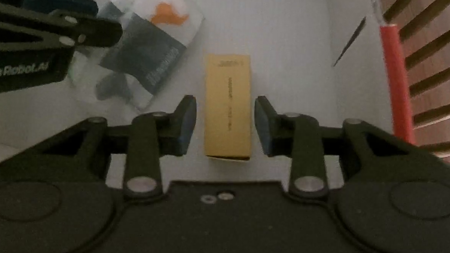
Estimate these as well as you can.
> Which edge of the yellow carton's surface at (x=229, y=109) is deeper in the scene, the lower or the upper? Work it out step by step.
Normal (right, down, forward): x=-0.09, y=-0.14, z=-0.99
Result: Upper
